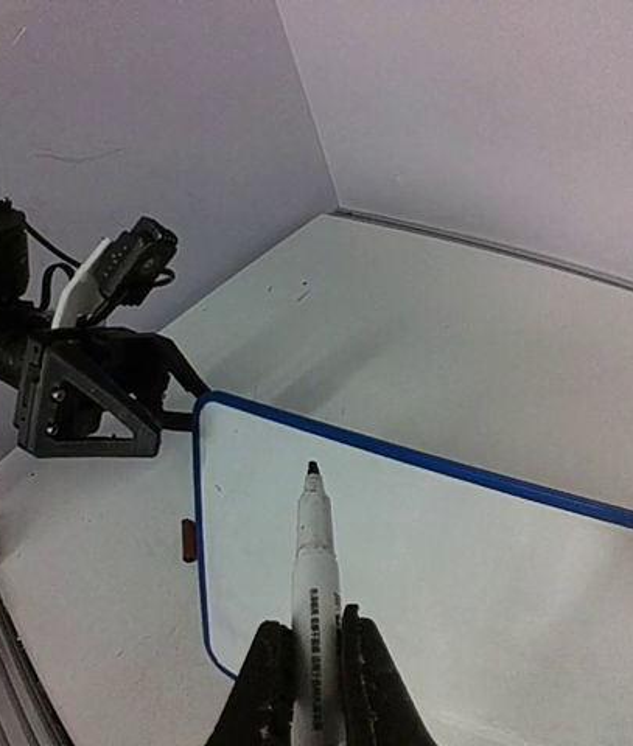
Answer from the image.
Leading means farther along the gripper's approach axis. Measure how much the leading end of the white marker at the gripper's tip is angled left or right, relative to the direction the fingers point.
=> left by 1 degree
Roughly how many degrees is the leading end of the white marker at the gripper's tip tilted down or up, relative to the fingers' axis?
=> down by 3 degrees
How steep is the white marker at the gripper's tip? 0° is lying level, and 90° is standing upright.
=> 17 degrees
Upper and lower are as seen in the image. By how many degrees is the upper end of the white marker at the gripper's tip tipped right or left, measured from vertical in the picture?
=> left by 1 degree
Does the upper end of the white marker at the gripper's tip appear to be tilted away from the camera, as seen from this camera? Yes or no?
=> yes
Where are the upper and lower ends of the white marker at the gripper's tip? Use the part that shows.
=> (312, 462) and (320, 745)
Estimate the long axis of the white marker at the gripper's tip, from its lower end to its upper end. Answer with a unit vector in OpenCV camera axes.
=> [-0.02, -0.40, 0.92]
